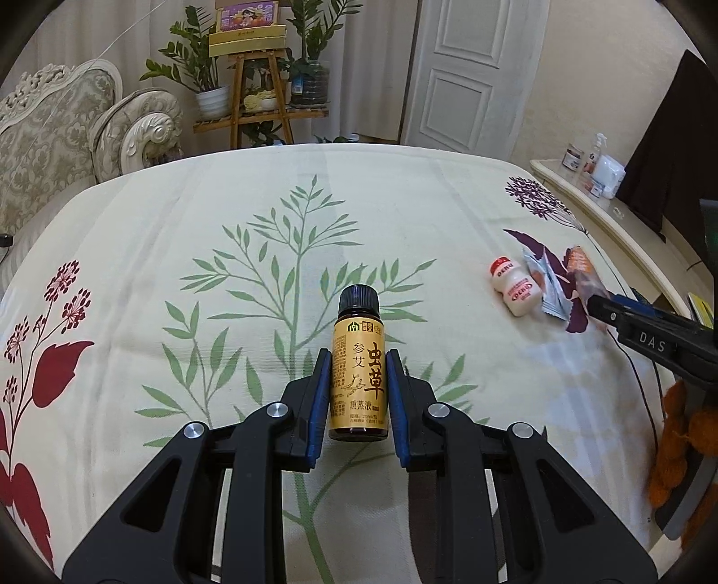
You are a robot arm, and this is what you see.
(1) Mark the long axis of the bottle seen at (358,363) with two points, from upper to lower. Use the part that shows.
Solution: (359,284) and (358,441)
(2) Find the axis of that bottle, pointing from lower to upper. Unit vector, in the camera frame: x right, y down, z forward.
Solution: [0.00, -0.77, 0.64]
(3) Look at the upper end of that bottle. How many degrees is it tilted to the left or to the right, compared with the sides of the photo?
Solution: 0 degrees
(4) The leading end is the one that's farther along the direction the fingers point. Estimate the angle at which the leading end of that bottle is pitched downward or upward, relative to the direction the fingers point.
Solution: upward by 35 degrees
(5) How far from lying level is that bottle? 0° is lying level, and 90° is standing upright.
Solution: 0 degrees
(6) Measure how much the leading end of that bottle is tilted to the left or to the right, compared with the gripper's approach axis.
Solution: 0 degrees
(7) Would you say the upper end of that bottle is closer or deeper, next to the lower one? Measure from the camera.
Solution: deeper
